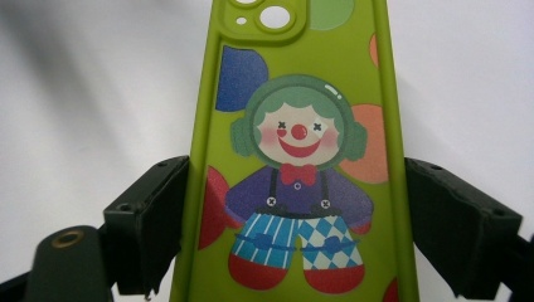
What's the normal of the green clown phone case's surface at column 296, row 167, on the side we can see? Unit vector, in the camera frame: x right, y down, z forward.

[-0.04, -0.27, -0.96]

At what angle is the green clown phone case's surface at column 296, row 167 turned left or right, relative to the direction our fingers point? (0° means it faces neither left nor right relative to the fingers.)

left by 3°

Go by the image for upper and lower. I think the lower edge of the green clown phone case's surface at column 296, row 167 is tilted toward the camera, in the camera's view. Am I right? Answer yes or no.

yes

